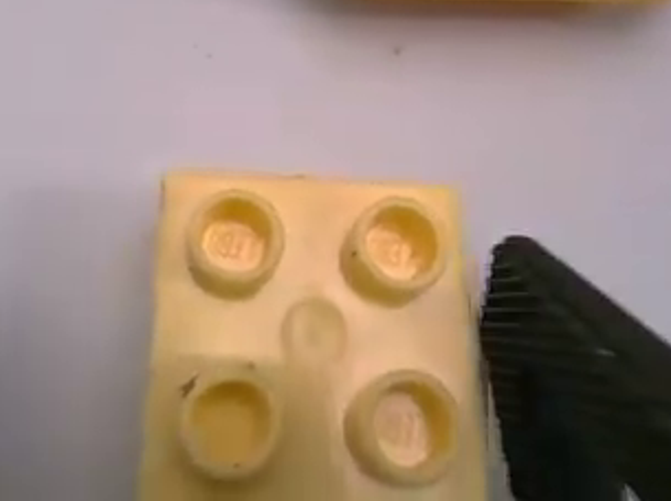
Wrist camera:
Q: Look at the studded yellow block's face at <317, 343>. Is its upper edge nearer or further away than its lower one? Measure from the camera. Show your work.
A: Normal (right, down, forward): x=0.18, y=-0.24, z=-0.96
Result: Further away.
